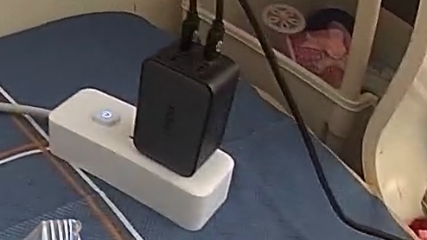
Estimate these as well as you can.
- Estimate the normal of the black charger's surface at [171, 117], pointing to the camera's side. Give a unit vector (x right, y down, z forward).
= [-0.37, 0.46, -0.80]
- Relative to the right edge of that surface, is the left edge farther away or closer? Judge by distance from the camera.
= farther away
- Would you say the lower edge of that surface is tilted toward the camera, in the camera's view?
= no
